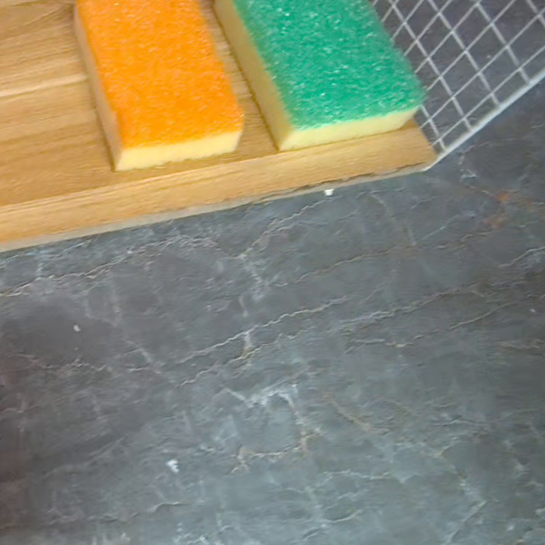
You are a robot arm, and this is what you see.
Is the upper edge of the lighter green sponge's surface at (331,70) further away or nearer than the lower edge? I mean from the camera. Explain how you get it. Normal (right, down, forward): (0.46, -0.45, -0.77)
Result: further away
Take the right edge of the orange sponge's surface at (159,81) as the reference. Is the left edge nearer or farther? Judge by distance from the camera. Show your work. Normal (right, down, forward): (0.47, -0.45, -0.76)
Result: nearer
